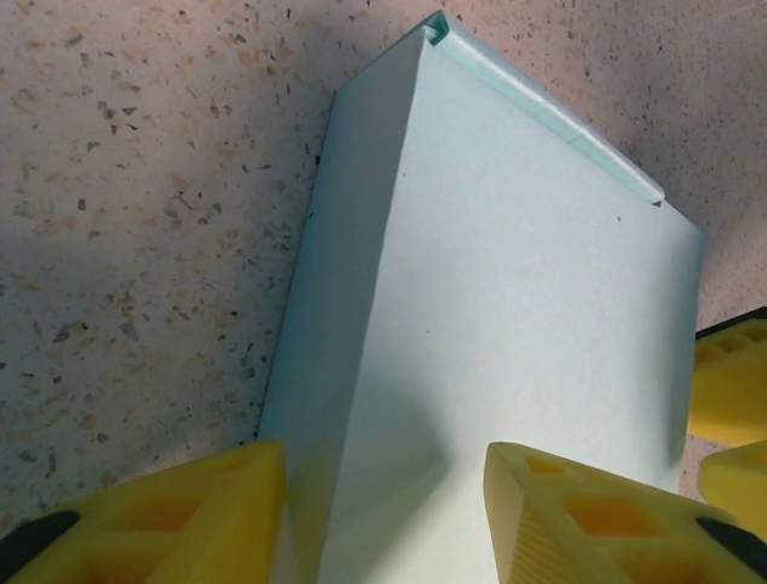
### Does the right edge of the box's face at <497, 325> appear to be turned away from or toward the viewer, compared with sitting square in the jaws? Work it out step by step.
Normal (right, down, forward): (0.56, -0.01, -0.83)
Line between the fingertips: (1.00, 0.00, -0.01)
Result: away from the viewer

